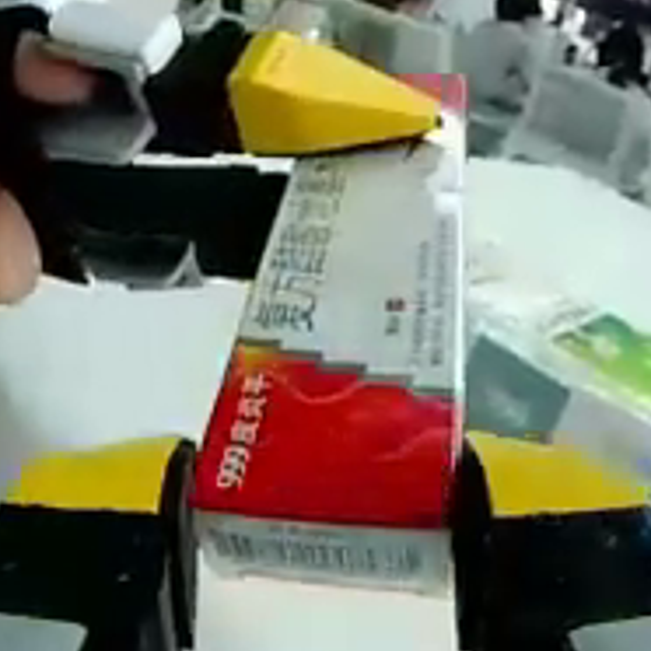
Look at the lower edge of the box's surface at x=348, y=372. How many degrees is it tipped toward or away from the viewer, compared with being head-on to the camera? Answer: Toward the viewer by 42 deg.
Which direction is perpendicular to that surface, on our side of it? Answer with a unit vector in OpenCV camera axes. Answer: (-0.01, -0.71, -0.70)
